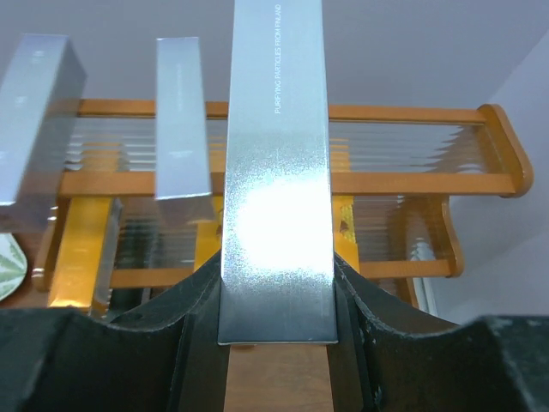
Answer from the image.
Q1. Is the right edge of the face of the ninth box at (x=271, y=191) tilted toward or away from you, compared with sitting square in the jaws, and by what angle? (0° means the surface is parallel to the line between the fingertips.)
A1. 1° toward me.

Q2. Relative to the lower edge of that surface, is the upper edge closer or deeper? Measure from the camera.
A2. Deeper.

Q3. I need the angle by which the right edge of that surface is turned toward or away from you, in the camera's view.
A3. 3° toward me.

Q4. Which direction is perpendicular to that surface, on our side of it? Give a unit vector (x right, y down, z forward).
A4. [-0.03, -0.30, -0.95]

